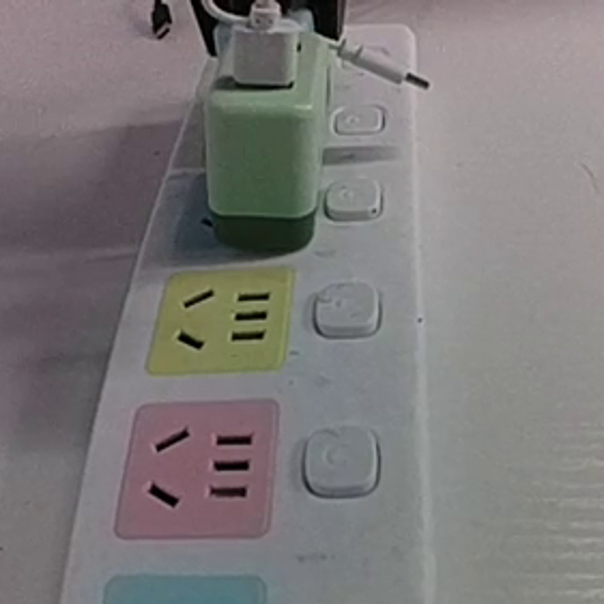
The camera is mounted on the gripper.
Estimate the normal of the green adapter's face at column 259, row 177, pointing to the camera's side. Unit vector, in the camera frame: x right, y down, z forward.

x=-0.05, y=0.73, z=-0.69

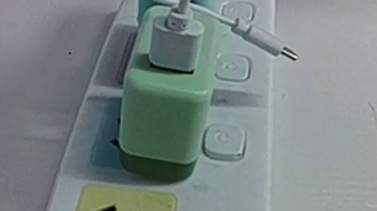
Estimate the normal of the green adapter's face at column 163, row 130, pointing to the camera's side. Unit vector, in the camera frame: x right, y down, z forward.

x=-0.11, y=0.72, z=-0.69

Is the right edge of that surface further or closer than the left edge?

Closer.

